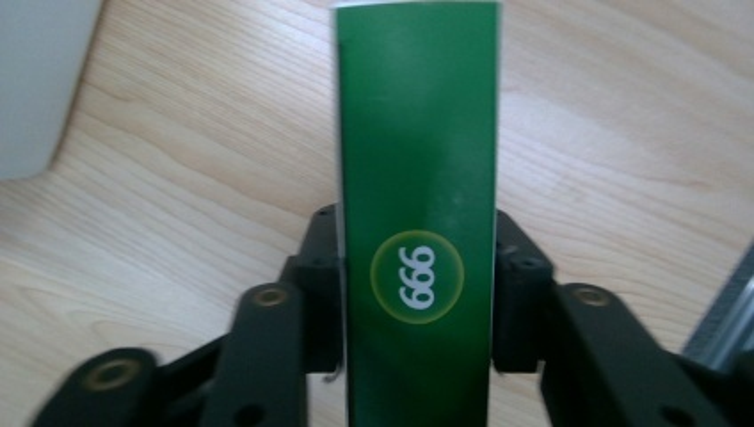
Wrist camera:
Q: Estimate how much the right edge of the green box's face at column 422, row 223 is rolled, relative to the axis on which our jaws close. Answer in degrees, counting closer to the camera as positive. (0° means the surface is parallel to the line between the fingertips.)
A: 2
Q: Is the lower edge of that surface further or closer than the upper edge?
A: further
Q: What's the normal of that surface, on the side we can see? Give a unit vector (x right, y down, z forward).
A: x=-0.03, y=0.16, z=-0.99
